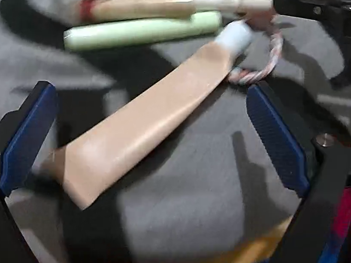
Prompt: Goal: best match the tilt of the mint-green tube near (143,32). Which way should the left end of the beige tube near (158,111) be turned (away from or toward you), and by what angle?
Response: Turn it away from me by 10 degrees

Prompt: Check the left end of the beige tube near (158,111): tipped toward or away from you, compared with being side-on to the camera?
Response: Toward

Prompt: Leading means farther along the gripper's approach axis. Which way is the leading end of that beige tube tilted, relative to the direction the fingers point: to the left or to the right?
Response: Right

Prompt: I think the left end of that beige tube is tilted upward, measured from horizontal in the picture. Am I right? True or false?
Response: False

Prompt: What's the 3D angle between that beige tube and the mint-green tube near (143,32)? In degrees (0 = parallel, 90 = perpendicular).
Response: 31 degrees

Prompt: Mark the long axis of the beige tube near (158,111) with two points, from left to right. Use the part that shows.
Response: (60,185) and (249,27)

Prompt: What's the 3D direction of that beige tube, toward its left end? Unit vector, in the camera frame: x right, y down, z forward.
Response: [-0.70, 0.65, -0.29]

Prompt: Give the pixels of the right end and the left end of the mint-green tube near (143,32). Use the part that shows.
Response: (222,21) and (64,41)

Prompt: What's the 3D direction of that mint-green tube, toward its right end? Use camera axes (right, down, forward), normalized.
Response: [0.96, -0.19, 0.19]

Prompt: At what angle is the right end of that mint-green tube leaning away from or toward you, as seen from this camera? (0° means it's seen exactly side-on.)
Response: Away by 8 degrees

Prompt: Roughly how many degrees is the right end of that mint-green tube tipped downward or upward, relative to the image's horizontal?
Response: Up by 7 degrees

